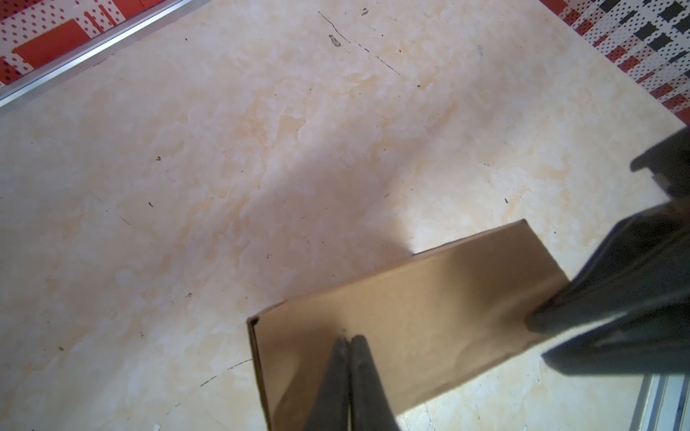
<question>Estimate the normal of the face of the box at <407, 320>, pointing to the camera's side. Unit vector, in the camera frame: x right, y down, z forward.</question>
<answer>(0.11, -0.39, -0.92)</answer>
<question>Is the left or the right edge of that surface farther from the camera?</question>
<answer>Right.</answer>
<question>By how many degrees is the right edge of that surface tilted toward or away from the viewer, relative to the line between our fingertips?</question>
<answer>7 deg away.</answer>
